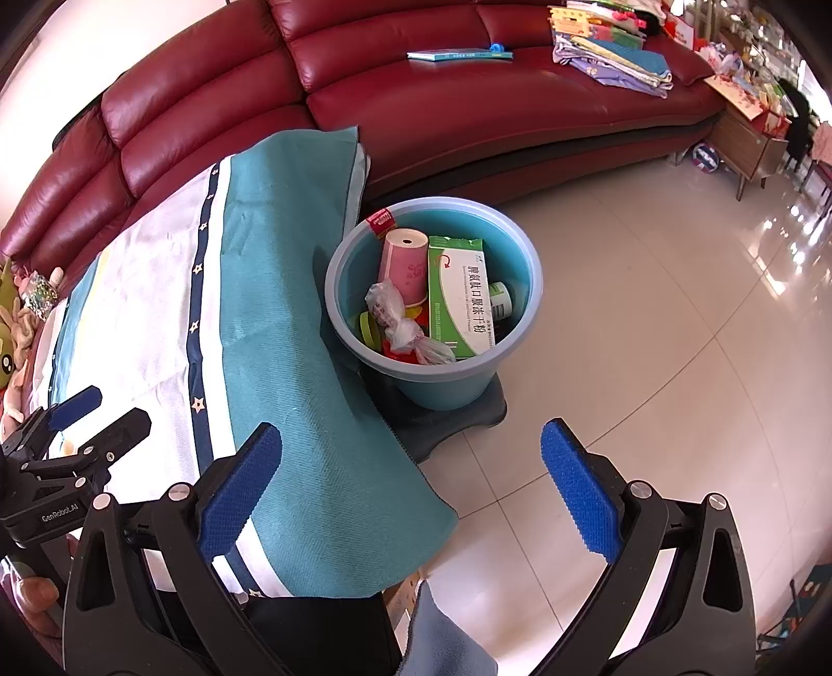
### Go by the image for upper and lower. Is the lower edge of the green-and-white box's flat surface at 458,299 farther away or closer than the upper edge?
closer

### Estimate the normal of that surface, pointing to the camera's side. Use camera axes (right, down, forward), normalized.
[0.05, -0.38, -0.92]

